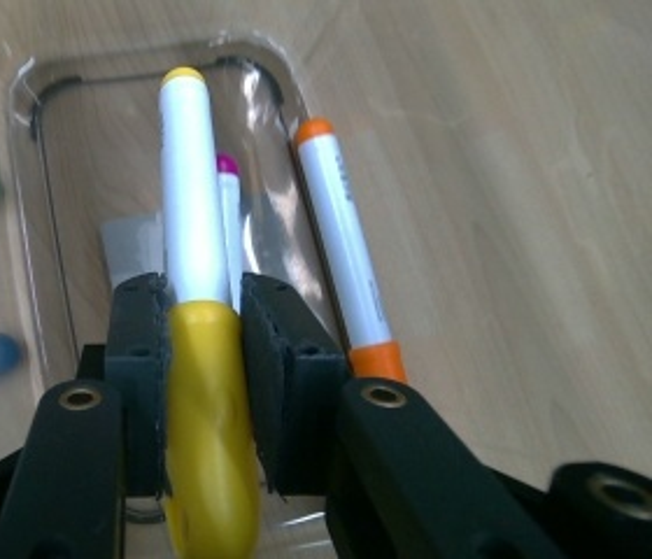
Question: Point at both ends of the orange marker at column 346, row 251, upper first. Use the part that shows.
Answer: column 310, row 120 and column 382, row 385

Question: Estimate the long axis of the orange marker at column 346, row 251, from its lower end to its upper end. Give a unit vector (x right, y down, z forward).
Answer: (-0.24, -0.96, 0.13)

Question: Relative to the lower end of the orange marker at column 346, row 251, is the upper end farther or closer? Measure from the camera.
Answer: farther

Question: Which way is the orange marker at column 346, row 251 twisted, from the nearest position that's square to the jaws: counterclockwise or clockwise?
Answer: counterclockwise

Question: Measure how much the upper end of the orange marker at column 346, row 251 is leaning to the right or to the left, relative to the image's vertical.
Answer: 15 degrees to the left

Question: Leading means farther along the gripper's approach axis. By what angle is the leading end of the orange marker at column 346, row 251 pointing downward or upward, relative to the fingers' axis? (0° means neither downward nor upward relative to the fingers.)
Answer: 61 degrees upward

